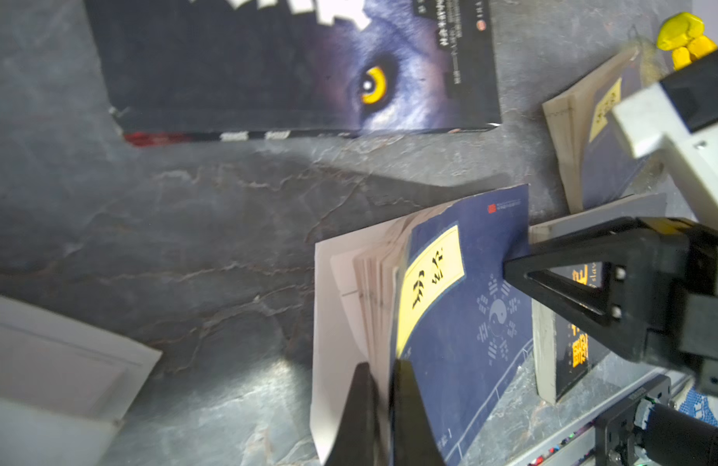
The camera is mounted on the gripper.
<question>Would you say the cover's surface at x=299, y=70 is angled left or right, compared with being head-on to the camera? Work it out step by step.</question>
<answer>Normal (right, down, forward): x=0.44, y=0.05, z=-0.89
Result: right</answer>
